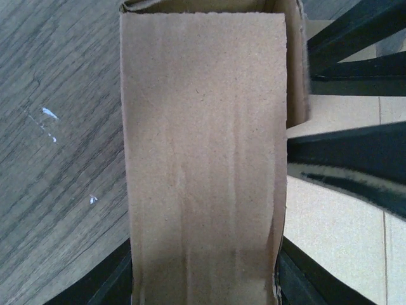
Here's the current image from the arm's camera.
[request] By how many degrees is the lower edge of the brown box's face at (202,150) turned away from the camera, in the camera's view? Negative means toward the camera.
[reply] 3
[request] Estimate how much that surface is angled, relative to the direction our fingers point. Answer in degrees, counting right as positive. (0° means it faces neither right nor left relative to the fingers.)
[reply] 5
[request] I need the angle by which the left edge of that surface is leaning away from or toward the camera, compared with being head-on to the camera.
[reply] 3 degrees toward the camera
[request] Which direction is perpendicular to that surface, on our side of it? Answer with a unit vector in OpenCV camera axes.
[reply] x=0.06, y=0.06, z=-1.00
